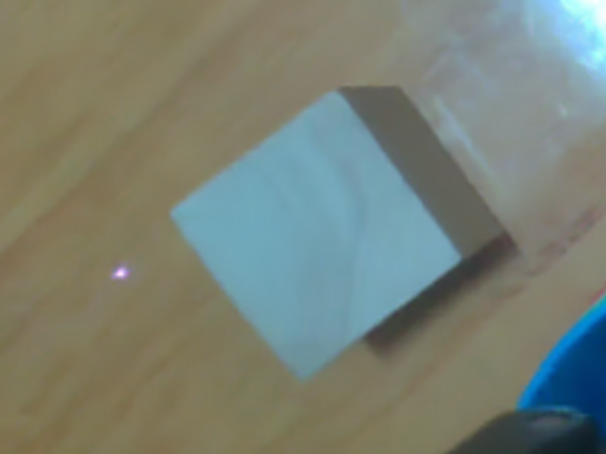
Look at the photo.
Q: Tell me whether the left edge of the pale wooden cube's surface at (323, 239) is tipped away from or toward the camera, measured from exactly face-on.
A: away
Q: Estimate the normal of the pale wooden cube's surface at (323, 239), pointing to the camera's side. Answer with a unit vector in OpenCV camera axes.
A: [-0.31, 0.10, -0.95]
